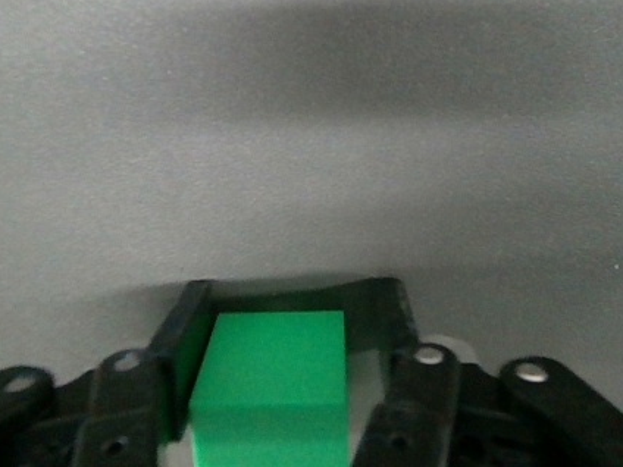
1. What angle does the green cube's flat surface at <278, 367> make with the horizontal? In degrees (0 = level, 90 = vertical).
89°
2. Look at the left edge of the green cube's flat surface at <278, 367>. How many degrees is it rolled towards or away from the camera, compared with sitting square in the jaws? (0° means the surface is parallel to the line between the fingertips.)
2° away
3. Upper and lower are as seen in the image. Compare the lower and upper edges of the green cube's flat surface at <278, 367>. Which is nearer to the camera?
lower
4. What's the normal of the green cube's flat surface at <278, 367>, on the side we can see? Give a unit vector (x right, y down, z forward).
(-0.07, -0.89, -0.45)
